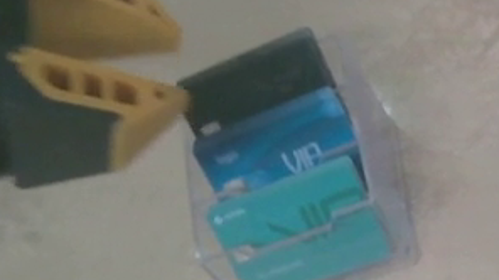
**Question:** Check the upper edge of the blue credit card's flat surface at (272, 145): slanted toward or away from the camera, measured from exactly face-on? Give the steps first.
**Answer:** Normal (right, down, forward): (-0.37, 0.25, -0.90)
Result: Toward the camera.

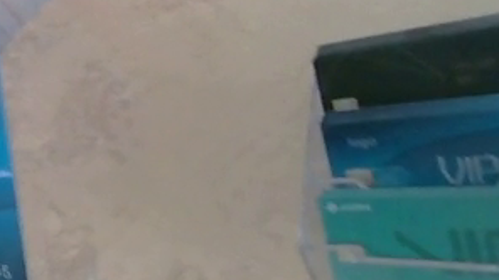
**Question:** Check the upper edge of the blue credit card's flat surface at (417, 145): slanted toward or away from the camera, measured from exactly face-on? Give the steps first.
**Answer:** Normal (right, down, forward): (-0.45, 0.20, -0.87)
Result: Toward the camera.

